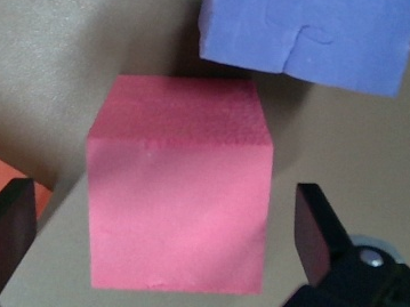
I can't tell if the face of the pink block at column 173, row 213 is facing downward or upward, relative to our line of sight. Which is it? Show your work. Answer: Normal (right, down, forward): (0.01, 0.47, -0.88)
Result: down
